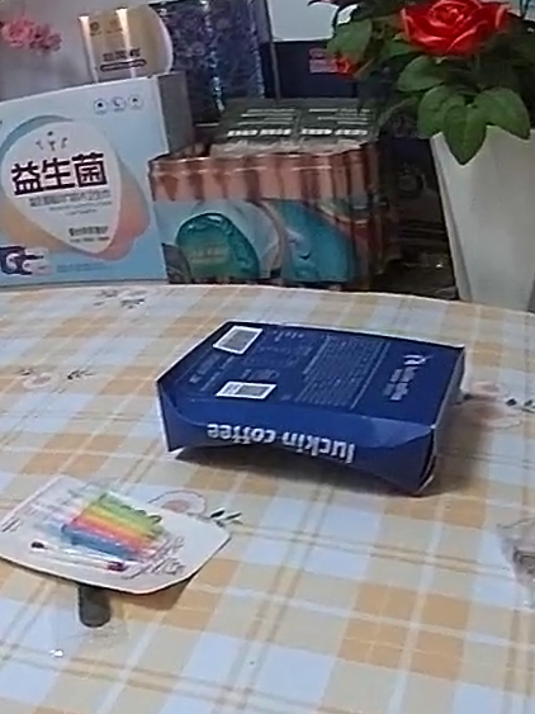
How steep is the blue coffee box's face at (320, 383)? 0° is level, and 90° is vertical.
2 degrees
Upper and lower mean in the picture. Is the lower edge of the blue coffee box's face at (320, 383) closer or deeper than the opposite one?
closer
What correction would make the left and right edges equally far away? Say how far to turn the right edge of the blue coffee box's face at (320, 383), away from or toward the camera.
turn it 7 degrees away from the camera
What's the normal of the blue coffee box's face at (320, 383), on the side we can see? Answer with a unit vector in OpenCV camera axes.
(-0.09, -0.92, -0.38)
